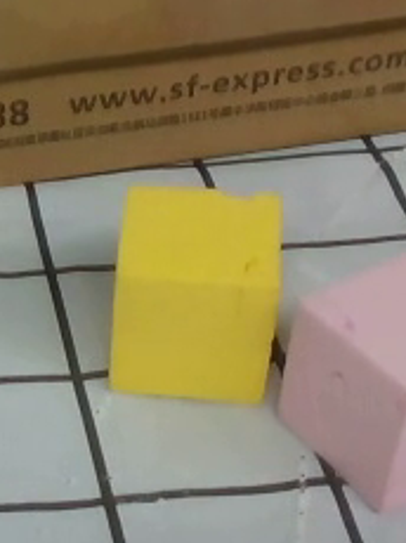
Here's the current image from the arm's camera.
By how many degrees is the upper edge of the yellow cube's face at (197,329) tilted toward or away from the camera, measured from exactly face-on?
39 deg toward

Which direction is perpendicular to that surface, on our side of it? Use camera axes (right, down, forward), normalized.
(-0.04, 0.60, -0.80)

